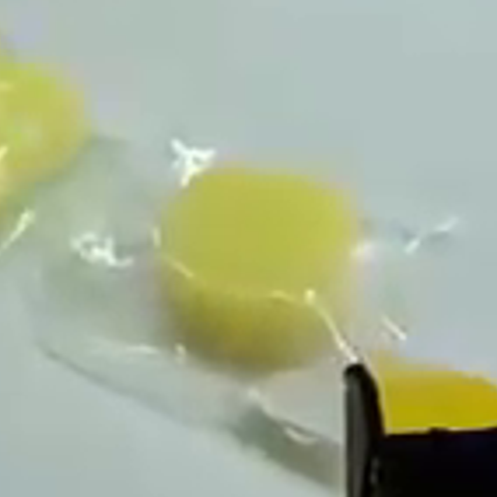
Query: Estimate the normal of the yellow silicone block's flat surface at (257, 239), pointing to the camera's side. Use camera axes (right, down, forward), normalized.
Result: x=-0.11, y=-0.58, z=-0.80
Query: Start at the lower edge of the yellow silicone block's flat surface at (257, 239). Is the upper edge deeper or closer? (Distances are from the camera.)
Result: deeper
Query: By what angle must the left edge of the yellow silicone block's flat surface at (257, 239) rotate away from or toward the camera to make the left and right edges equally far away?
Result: turn it toward the camera by 7°
